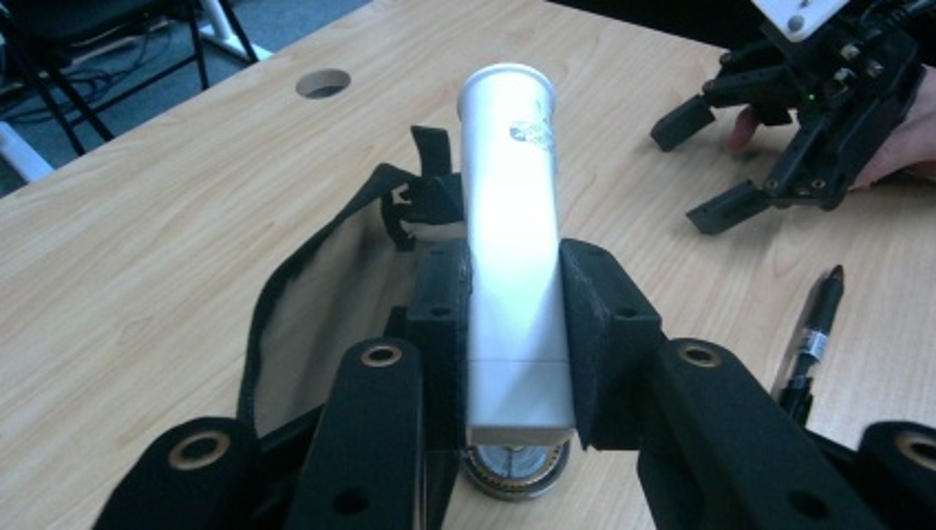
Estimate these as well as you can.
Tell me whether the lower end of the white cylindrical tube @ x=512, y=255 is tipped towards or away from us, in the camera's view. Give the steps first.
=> Ends: lower x=517, y=445; upper x=507, y=64
Axis, upper to lower (right, down, forward): x=-0.02, y=0.89, z=-0.46
Result: towards us
